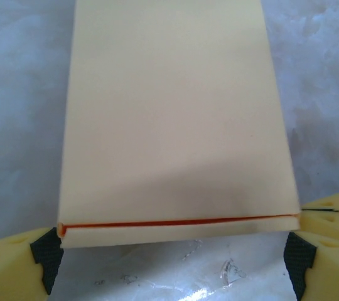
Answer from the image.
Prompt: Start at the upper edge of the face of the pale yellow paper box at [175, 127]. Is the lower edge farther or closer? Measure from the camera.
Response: Closer

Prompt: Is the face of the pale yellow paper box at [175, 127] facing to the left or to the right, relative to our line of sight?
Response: Right

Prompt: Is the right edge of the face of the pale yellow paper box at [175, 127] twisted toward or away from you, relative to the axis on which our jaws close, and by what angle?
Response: 16 degrees away

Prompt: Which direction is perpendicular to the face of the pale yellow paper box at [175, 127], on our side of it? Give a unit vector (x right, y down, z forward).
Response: [0.27, -0.26, -0.93]

